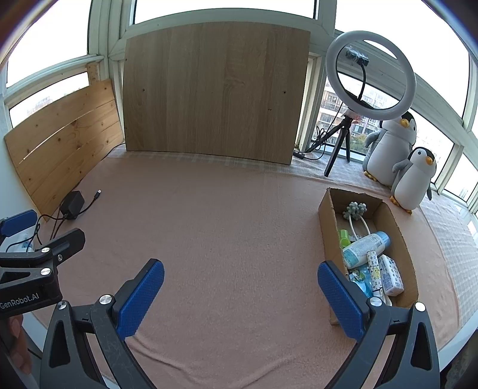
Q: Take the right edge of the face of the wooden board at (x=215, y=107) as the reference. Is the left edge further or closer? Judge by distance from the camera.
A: Further
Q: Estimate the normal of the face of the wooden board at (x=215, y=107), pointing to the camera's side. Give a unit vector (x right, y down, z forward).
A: (-0.11, 0.49, -0.86)
